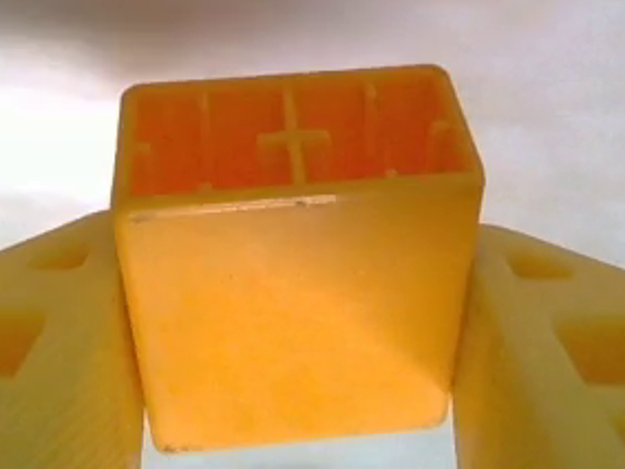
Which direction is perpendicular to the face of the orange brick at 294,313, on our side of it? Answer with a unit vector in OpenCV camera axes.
x=0.10, y=0.72, z=-0.69
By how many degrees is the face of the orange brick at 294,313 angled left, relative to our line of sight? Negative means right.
-8
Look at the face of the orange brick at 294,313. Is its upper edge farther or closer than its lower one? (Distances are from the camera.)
closer
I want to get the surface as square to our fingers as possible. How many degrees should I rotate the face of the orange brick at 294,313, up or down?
turn it up by 2 degrees
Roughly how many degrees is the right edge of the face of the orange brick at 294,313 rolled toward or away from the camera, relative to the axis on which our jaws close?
away by 5 degrees
